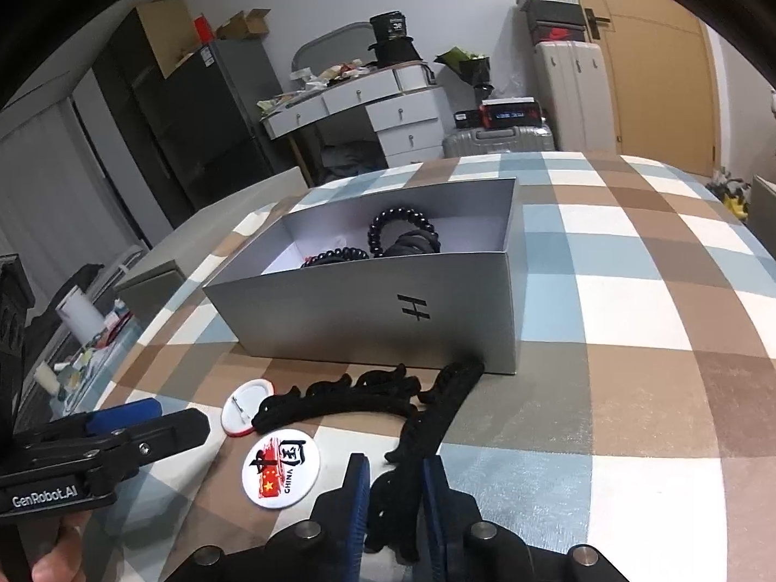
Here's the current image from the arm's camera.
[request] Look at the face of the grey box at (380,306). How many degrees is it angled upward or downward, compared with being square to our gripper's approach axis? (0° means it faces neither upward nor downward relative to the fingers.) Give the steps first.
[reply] Normal (right, down, forward): x=-0.34, y=0.58, z=-0.74
Fingers: x=0.02, y=0.00, z=1.00
Result: down by 38 deg
